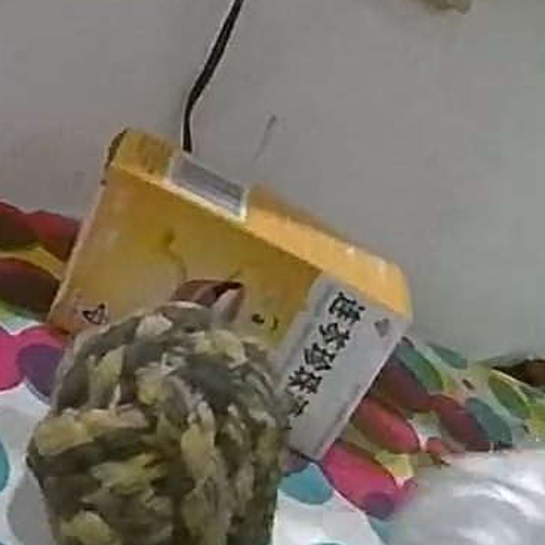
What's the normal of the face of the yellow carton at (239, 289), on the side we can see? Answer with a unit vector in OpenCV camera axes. (-0.02, 0.42, -0.91)
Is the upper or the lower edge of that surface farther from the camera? The lower edge
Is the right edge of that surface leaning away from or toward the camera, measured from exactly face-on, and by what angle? 3 degrees toward the camera
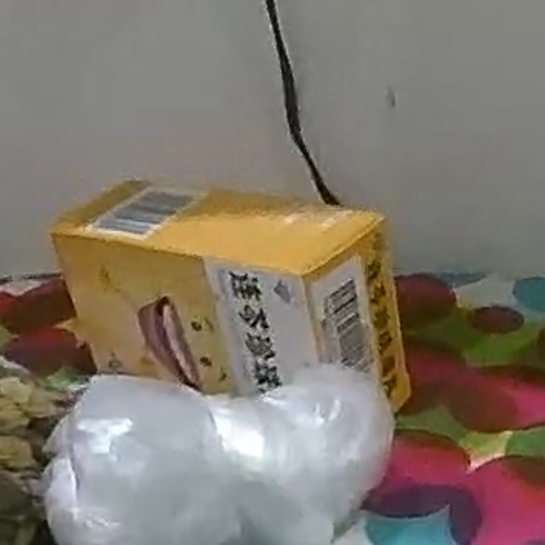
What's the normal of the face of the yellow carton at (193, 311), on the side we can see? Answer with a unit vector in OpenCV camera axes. (-0.62, 0.46, -0.63)
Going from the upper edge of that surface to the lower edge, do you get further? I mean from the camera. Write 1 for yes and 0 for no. 1
